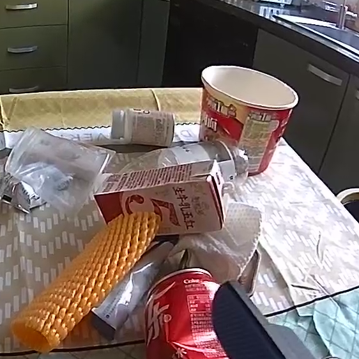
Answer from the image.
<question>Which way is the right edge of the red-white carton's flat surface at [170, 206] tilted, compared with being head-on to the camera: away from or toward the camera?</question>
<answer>Toward.</answer>
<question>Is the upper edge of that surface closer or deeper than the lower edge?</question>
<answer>Closer.</answer>
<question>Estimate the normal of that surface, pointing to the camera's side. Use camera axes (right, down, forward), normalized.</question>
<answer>x=-0.23, y=0.51, z=-0.83</answer>
